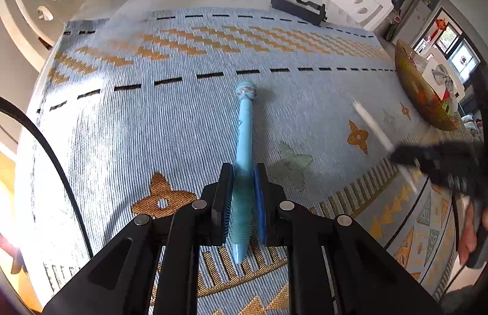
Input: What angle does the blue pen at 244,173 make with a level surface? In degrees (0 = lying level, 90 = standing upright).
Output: 1 degree.
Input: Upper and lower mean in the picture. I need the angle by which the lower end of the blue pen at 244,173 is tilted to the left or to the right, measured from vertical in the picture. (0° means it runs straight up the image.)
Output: Left by 2 degrees.
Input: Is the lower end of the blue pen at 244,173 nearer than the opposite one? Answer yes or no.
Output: Yes.
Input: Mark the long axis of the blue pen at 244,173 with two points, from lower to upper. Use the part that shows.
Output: 240,264 and 247,81
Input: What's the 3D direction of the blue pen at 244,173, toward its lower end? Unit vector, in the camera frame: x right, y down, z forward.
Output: [-0.04, 0.92, -0.39]
